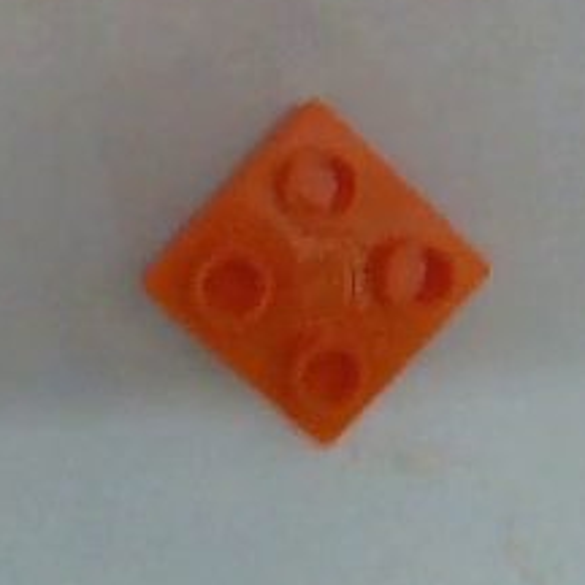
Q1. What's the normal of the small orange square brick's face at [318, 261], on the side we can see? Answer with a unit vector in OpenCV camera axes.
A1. (0.14, 0.10, -0.99)

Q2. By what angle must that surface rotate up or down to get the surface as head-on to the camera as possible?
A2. Turn it 4° up.

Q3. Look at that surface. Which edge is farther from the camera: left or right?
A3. Right.

